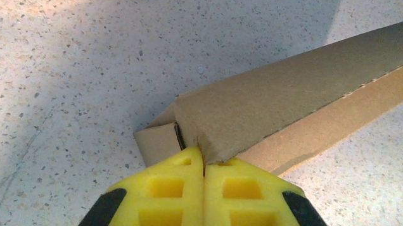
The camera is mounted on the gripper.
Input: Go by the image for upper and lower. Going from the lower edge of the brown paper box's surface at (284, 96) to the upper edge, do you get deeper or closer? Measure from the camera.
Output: deeper
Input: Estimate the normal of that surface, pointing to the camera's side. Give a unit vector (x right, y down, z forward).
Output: [-0.02, -0.80, -0.60]
